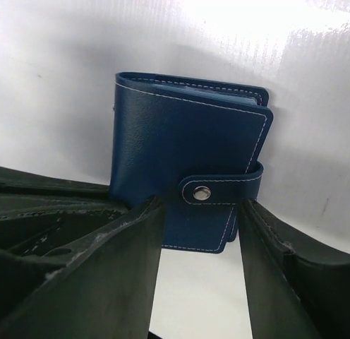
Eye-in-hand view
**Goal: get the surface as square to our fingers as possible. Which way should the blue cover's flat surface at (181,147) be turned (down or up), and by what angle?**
turn it 24 degrees down

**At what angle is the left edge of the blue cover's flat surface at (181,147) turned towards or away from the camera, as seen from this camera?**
6 degrees away

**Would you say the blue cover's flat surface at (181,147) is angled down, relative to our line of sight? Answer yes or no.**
yes

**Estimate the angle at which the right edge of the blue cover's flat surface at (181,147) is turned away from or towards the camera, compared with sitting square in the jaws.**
3 degrees towards

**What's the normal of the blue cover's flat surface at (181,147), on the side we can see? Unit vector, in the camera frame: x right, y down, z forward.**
(-0.12, 0.43, -0.89)

